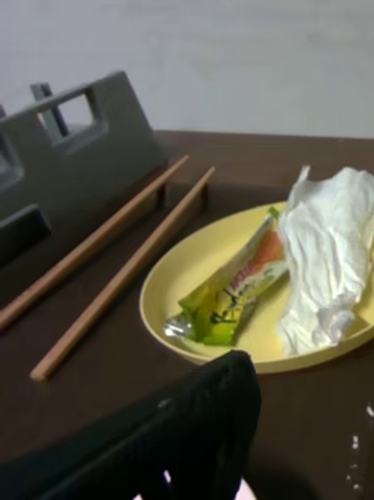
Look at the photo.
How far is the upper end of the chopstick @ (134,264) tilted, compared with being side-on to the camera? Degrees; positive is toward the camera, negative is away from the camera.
-44
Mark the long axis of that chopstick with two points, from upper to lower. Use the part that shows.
(216,170) and (34,379)
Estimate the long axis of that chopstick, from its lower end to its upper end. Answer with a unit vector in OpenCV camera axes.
x=0.38, y=-0.59, z=0.71
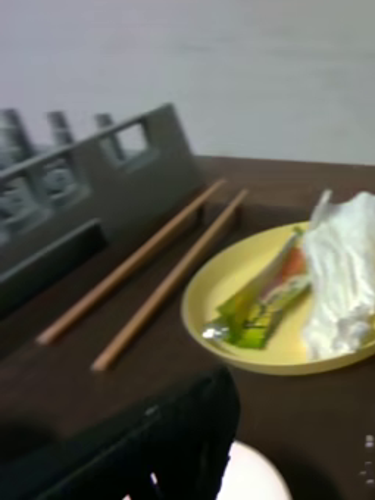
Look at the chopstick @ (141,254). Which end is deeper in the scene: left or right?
The right end
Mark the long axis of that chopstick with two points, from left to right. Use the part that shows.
(42,344) and (223,179)
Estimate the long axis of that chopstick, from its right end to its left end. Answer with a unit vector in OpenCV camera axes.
x=-0.48, y=0.56, z=-0.68
